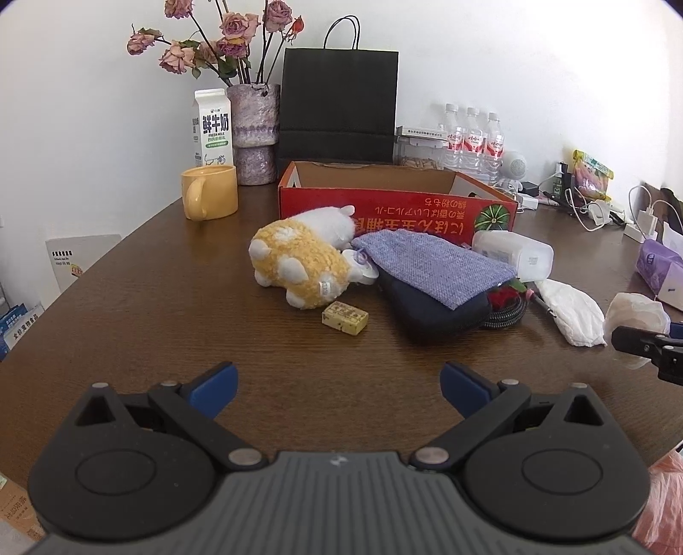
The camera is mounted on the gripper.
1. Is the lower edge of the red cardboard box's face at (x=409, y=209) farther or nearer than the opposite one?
Farther
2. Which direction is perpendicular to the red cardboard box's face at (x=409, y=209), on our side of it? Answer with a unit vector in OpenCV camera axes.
(0.07, 0.51, -0.86)
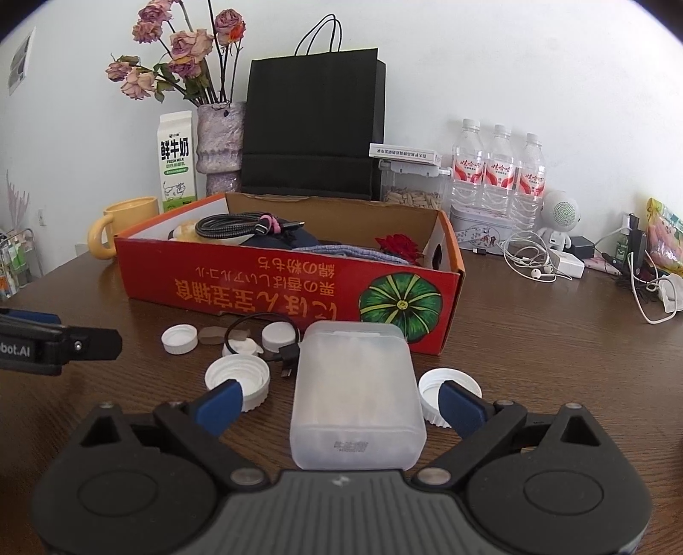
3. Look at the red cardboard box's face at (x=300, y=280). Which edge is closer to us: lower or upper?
The upper edge
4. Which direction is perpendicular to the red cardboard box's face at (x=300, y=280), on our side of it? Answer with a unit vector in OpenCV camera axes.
(-0.23, 0.43, -0.87)
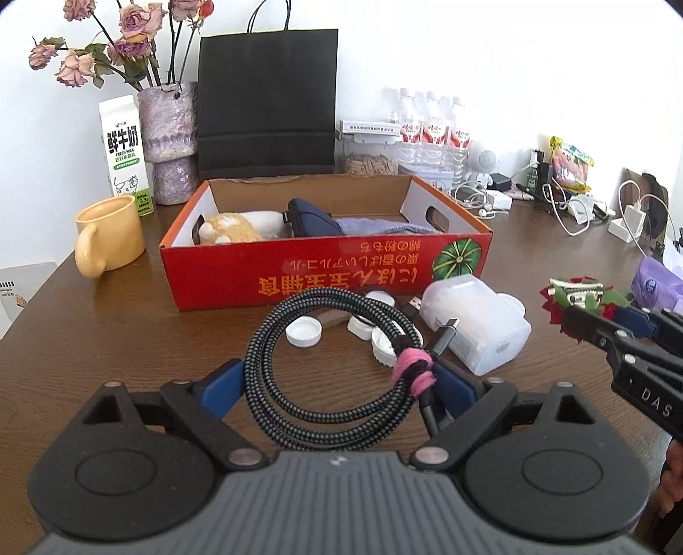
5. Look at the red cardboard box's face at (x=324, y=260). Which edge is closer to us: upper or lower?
The upper edge
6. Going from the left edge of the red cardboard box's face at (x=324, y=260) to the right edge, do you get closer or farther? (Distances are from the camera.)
Farther
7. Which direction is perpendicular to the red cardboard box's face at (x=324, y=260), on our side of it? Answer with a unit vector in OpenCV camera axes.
(0.19, 0.57, -0.80)
